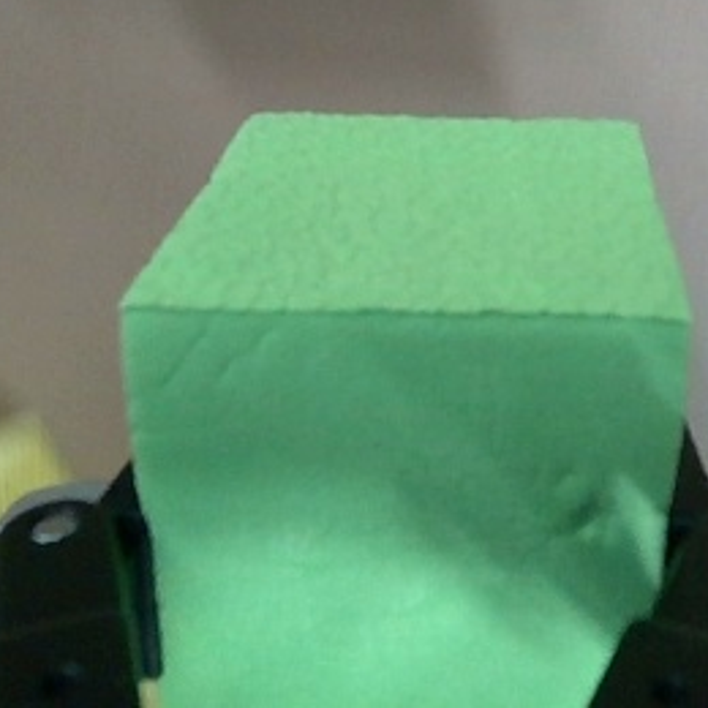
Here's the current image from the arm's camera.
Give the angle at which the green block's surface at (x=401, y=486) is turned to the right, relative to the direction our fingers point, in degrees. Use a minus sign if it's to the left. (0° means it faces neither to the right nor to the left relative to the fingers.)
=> -3
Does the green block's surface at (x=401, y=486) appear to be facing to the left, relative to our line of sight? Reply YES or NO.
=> YES
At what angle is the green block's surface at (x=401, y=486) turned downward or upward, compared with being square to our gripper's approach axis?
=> downward by 11°
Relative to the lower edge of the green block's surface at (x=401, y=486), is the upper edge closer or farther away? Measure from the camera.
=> closer
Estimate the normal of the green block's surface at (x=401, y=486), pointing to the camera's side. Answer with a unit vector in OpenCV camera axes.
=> (-0.17, 0.52, -0.84)
